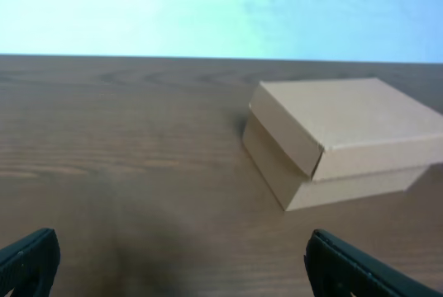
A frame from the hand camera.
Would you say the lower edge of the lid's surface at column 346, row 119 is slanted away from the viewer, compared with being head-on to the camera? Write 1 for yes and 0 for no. 0
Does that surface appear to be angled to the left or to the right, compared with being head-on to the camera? right
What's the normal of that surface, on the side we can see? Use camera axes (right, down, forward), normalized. x=0.18, y=-0.76, z=-0.63
